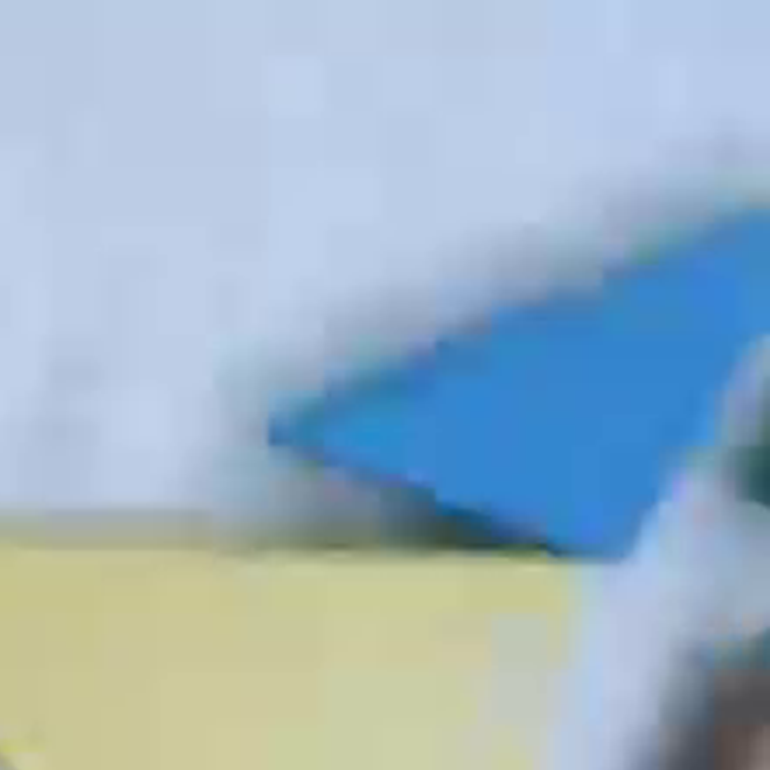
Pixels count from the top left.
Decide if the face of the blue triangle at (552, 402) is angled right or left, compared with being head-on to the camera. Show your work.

Normal (right, down, forward): (0.38, 0.01, -0.92)
Result: right

